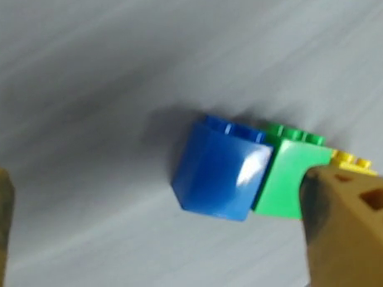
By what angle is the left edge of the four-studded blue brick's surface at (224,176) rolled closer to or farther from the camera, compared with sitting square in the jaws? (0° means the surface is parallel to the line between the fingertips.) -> 3 degrees closer to the camera.
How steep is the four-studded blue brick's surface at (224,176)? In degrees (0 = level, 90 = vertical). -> 2 degrees.
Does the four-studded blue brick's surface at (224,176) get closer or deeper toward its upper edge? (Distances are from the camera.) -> Closer.
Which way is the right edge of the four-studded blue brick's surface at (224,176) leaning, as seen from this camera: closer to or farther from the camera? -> Farther from the camera.
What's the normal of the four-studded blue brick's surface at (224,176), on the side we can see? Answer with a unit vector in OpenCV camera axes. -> [0.18, 0.23, -0.96]
